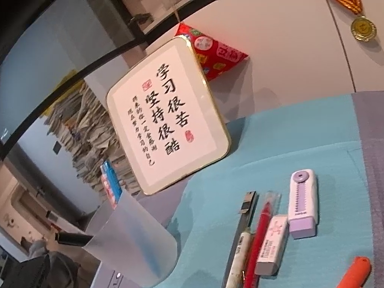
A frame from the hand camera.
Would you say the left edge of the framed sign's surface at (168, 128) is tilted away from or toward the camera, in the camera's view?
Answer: away
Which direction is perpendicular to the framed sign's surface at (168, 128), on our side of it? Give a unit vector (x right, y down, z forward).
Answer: [-0.44, 0.09, -0.90]
